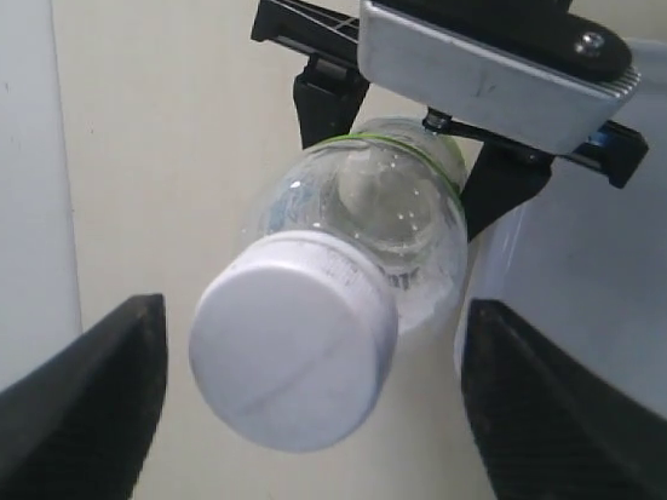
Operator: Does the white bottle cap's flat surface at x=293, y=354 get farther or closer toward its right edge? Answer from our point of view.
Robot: Closer
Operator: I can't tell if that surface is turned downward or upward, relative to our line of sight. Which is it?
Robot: Down
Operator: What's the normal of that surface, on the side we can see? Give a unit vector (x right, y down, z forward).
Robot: (-0.26, 0.24, -0.94)
